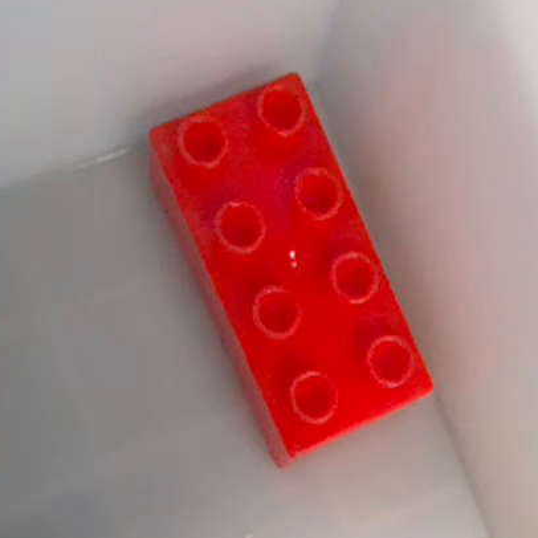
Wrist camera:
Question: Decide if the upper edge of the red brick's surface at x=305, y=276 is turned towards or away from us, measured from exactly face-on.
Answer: away from us

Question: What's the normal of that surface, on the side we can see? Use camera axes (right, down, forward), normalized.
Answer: (0.07, -0.24, -0.97)

